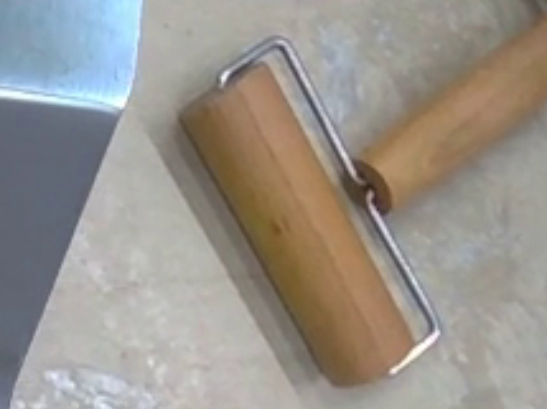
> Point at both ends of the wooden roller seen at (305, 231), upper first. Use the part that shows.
(224, 83) and (384, 377)
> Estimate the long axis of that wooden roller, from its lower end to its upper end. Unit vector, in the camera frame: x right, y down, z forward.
(-0.48, -0.85, -0.20)
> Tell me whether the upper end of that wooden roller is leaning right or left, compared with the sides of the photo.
Left
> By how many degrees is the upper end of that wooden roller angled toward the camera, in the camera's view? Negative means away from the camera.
13
